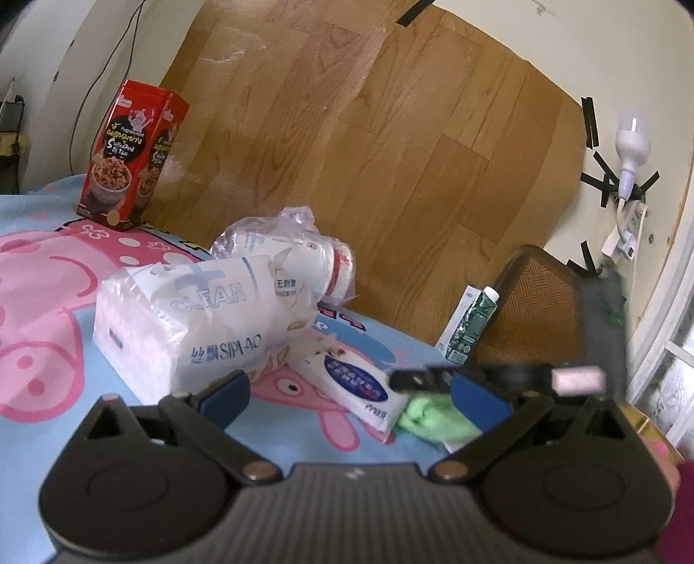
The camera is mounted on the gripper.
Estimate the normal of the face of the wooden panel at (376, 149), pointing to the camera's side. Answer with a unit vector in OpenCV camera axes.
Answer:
(-0.03, 0.28, -0.96)
